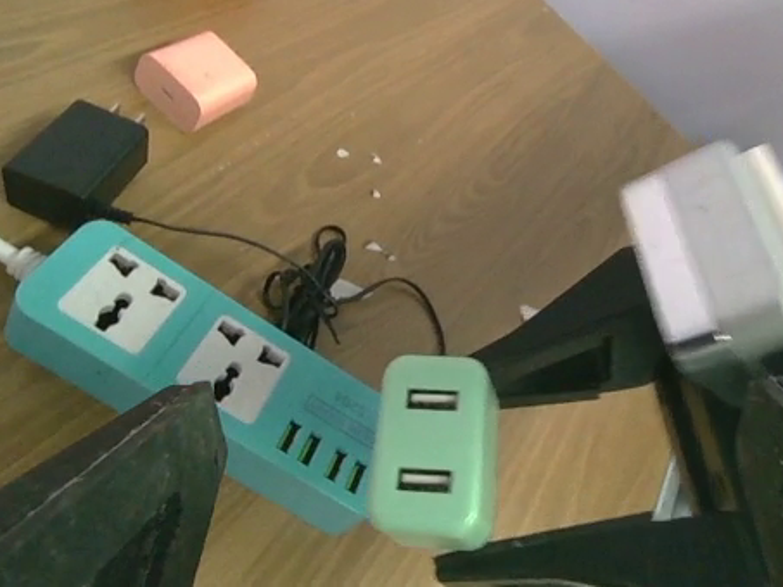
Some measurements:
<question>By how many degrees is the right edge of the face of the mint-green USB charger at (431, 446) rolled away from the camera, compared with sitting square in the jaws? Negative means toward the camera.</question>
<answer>-2</answer>
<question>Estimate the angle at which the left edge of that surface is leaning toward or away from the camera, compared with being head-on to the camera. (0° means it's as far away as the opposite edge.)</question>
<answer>6° away</answer>
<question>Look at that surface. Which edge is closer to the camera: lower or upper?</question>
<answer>lower</answer>
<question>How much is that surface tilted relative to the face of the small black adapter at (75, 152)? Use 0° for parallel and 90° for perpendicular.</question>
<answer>27°</answer>
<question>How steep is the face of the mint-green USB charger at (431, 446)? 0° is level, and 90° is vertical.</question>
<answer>36°</answer>
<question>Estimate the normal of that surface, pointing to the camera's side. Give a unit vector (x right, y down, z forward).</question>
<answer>(-0.15, -0.38, -0.91)</answer>
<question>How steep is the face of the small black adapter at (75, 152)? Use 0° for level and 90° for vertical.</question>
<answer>11°</answer>
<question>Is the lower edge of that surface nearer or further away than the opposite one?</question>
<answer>nearer</answer>
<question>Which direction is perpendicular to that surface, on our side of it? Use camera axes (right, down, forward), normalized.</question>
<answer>(0.29, -0.53, -0.80)</answer>
